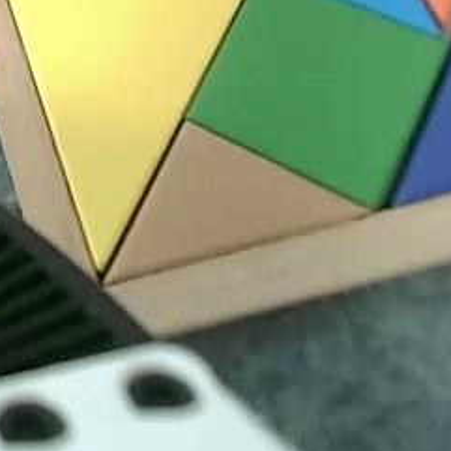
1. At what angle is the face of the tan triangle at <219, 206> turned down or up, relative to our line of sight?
11° up
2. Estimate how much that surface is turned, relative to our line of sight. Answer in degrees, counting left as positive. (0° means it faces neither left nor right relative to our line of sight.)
-6
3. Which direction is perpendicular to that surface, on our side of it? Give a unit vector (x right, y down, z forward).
[0.11, -0.17, -0.98]
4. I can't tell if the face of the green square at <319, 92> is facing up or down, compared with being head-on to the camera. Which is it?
up
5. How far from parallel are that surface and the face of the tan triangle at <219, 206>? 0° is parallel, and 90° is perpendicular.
1°
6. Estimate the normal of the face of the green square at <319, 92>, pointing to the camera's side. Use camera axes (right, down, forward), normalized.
[0.12, -0.19, -0.97]
